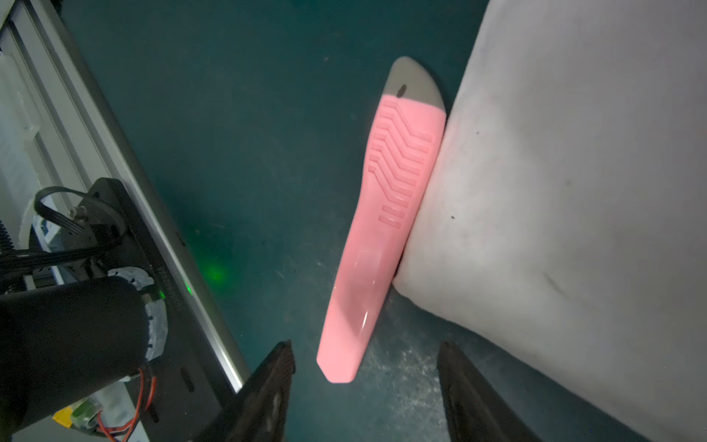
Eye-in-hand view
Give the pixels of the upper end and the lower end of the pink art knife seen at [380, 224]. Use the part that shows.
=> [427, 62] and [333, 383]
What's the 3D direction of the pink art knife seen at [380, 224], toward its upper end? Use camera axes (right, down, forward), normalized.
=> [0.28, -0.95, -0.15]
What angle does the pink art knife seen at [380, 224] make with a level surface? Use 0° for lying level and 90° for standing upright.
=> 2 degrees.
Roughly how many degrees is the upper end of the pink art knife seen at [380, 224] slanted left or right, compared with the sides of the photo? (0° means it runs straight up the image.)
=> 16 degrees right.
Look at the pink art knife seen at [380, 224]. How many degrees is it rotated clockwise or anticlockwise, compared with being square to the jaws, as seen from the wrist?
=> 17 degrees clockwise.
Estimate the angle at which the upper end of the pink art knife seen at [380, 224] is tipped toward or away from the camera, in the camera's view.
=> 11 degrees toward.
